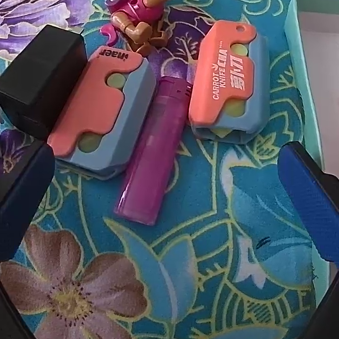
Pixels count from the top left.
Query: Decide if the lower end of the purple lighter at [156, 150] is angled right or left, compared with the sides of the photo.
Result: left
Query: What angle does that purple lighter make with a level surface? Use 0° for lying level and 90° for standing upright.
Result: 2°
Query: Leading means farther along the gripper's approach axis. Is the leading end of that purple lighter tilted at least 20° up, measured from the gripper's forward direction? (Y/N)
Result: Y
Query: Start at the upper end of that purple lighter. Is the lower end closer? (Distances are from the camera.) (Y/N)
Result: Y
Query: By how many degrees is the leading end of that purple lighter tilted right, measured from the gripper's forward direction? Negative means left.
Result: 18
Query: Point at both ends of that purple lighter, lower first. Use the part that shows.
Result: [134, 221] and [177, 77]
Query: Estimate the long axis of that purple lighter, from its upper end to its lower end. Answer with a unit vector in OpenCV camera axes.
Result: x=-0.25, y=0.93, z=-0.28
